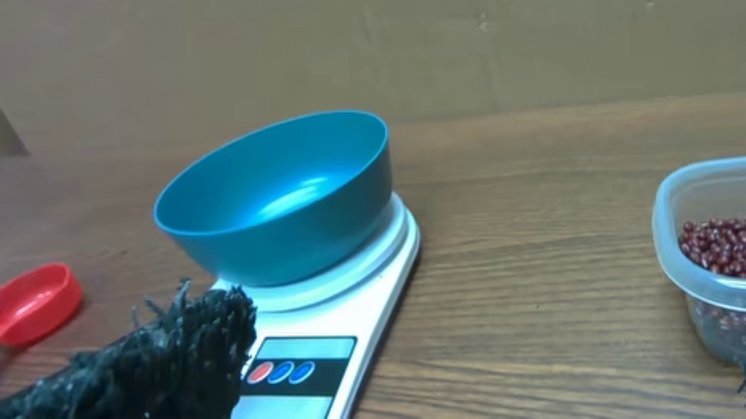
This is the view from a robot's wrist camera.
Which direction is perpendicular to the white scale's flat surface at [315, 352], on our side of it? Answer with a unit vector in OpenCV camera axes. (-0.32, -0.75, -0.58)
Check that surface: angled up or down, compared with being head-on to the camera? Up
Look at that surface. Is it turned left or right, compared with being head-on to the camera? Left
